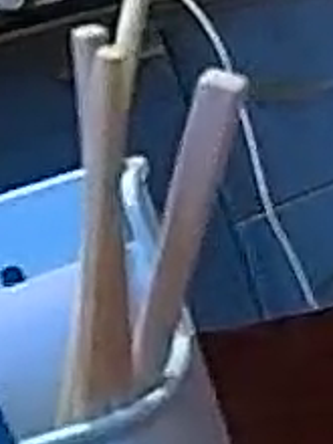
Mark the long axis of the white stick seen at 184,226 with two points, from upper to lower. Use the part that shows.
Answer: 226,69 and 144,385
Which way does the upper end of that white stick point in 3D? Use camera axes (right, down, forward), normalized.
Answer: [0.21, -0.88, -0.43]
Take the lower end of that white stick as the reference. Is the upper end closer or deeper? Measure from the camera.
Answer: closer
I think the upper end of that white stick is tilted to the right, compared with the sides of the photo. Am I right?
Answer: yes
